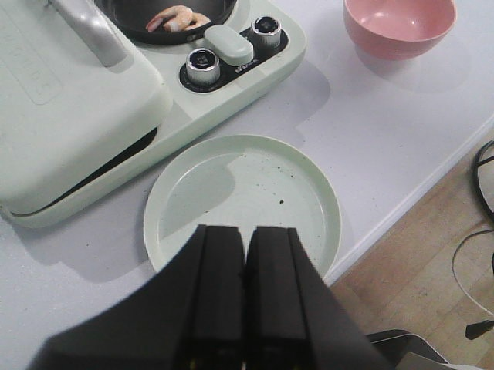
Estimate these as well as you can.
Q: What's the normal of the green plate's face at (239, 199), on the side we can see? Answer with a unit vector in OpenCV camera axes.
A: [0.02, -0.47, -0.88]
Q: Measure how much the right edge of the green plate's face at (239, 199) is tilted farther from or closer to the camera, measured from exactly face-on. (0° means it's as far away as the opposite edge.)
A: 0 degrees
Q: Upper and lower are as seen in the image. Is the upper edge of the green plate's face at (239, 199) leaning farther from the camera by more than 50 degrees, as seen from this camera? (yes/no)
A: no
